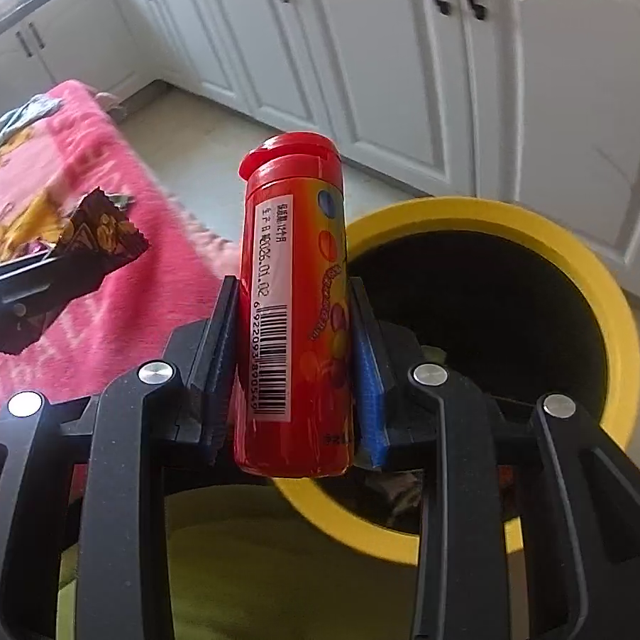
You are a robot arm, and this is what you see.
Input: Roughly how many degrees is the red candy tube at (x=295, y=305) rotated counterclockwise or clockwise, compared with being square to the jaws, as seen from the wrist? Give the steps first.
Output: Ends: upper (x=291, y=132); lower (x=299, y=477)
Axis, lower to upper (right, down, forward): [-0.04, -0.98, 0.20]
Fingers: [-0.06, -0.54, 0.84]
Result: counterclockwise by 2°
